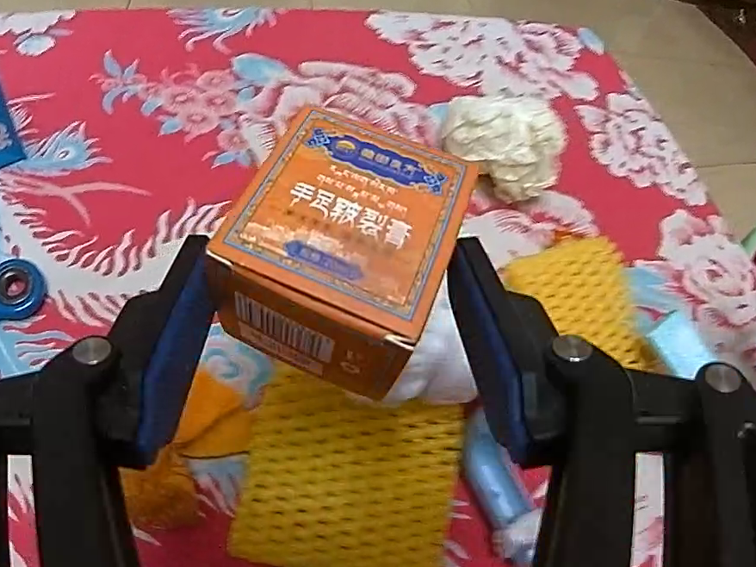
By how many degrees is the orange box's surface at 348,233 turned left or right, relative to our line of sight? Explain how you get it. Normal (right, down, forward): (0.19, -0.35, -0.92)
Result: 9° right
